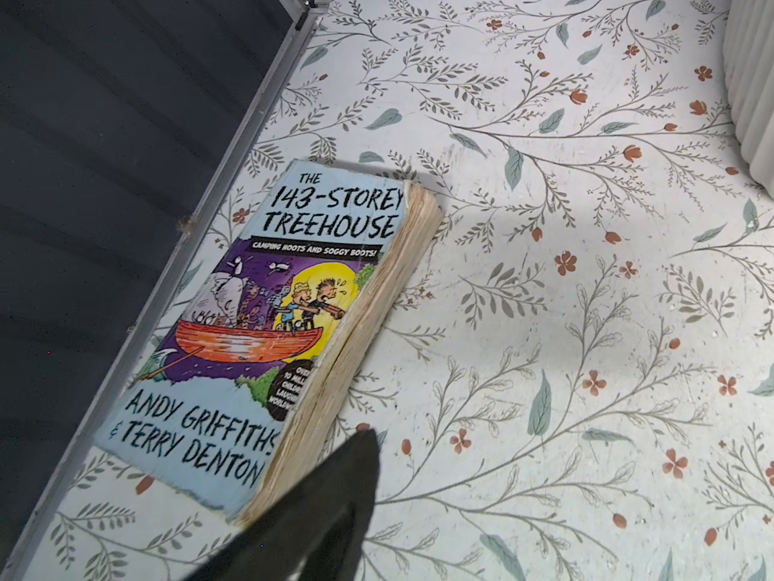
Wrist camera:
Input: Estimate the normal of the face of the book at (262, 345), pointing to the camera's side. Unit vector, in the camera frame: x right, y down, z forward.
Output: x=-0.50, y=-0.37, z=-0.78
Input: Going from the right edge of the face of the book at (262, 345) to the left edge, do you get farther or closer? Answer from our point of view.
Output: Farther
